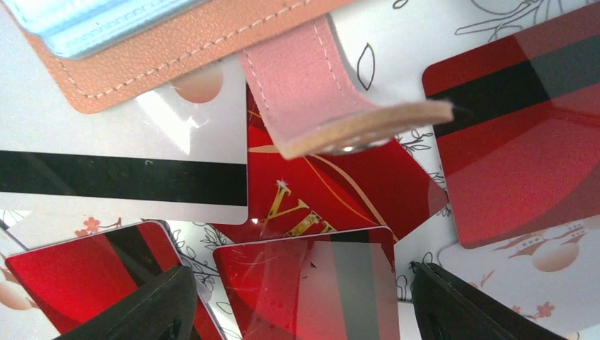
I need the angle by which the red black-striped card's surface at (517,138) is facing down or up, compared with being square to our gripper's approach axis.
up by 2°
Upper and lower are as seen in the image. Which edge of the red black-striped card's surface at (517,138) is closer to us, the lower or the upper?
the upper edge
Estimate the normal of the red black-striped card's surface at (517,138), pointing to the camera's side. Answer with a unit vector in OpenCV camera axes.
x=-0.04, y=0.38, z=-0.92
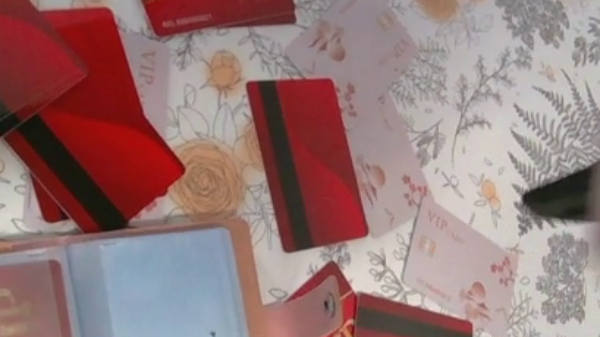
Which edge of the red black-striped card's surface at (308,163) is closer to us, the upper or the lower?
the lower edge
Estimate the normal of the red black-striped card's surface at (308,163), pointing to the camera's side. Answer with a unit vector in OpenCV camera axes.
x=0.55, y=-0.25, z=-0.80
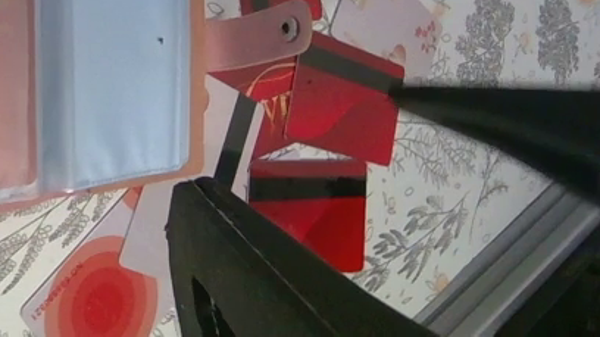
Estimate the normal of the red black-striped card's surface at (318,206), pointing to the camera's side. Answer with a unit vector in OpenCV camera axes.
x=0.79, y=0.16, z=-0.59
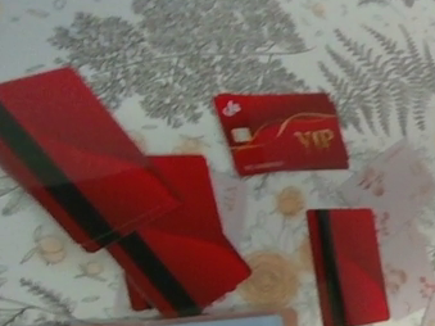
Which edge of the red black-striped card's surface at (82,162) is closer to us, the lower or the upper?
the lower edge
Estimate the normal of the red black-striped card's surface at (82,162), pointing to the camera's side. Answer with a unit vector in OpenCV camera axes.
x=0.35, y=-0.34, z=-0.87
